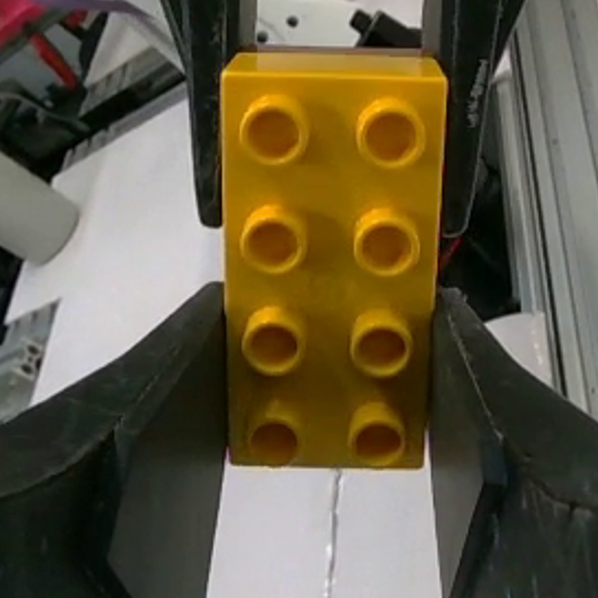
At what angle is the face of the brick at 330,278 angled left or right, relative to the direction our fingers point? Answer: right by 2°
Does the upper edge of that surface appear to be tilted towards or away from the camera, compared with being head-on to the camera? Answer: towards
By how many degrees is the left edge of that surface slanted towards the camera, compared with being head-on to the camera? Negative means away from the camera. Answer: -1
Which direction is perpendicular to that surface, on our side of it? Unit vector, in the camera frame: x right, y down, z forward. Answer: (-0.06, 0.35, -0.93)
